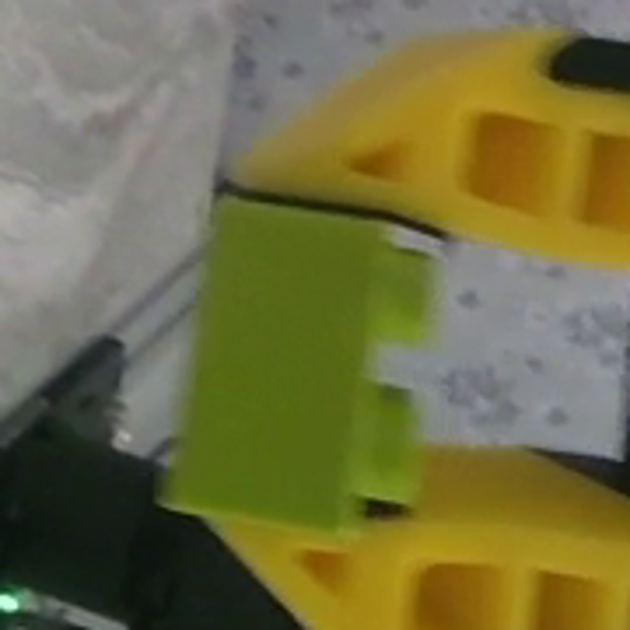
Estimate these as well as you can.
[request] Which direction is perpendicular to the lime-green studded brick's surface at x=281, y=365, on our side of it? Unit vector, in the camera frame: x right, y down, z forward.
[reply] [-0.13, 0.16, -0.98]
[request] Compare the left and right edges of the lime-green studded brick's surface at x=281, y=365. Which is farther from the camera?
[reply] left
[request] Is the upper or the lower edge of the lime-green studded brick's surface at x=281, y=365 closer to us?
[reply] upper
